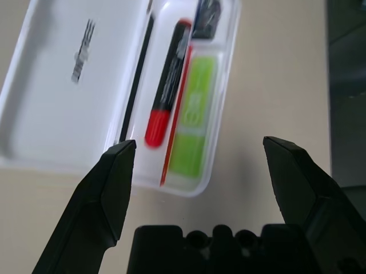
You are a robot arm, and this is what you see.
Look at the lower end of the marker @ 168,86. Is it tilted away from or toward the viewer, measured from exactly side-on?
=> Toward
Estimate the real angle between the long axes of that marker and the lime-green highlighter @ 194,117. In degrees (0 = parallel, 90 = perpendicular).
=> 3°
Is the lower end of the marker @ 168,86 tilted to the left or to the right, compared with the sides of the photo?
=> Left
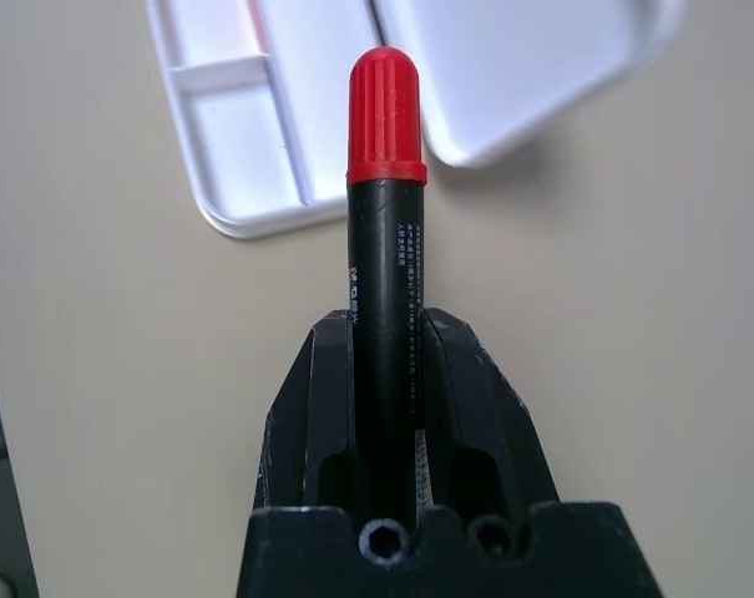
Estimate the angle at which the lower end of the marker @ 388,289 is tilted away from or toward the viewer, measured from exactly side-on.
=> 7° toward
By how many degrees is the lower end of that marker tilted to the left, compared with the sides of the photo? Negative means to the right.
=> -1
